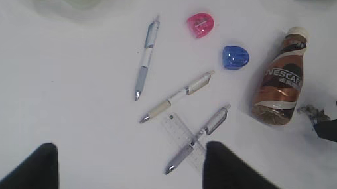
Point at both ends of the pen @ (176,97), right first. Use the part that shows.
(215,72) and (139,121)
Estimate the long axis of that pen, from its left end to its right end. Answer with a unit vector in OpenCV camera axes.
(0.79, -0.51, 0.34)
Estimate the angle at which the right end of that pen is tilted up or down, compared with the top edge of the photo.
Up by 33°
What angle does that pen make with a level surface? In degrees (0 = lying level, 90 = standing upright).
0°
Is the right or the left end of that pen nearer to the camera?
Left
